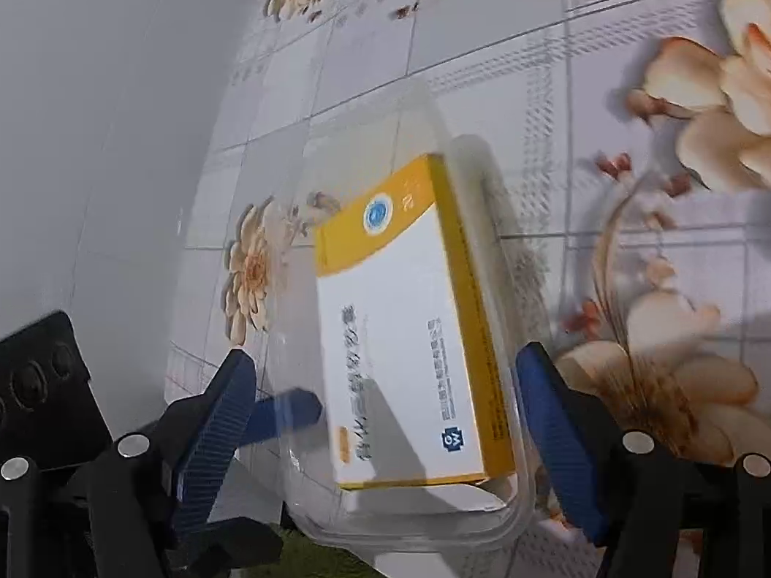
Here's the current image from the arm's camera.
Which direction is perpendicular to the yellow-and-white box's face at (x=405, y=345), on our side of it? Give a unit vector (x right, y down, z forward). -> (-0.71, -0.15, -0.68)
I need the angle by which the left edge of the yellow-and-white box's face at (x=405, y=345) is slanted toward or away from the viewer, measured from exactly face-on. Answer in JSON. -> {"direction": "away", "degrees": 43}
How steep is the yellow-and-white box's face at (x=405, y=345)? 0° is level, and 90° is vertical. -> 2°
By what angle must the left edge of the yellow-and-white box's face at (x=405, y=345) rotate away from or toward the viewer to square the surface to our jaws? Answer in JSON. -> {"turn": "toward", "degrees": 46}
